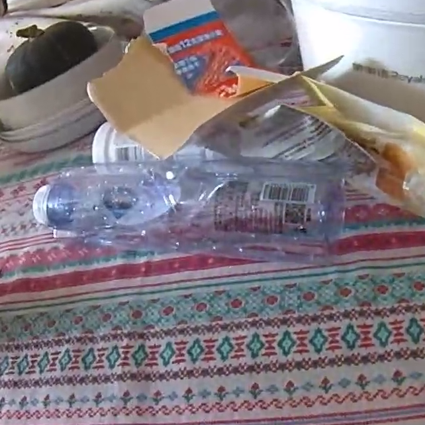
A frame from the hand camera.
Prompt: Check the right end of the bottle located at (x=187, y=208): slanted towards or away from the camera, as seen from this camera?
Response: towards

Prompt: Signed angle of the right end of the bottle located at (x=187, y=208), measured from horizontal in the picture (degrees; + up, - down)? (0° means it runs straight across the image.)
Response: 0

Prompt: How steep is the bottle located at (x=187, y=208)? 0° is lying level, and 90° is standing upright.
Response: 5°

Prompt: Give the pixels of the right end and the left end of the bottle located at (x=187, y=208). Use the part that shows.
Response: (x=343, y=213) and (x=32, y=212)

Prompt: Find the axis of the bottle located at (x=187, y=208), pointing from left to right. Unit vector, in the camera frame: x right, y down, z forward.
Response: (0.85, 0.03, -0.52)

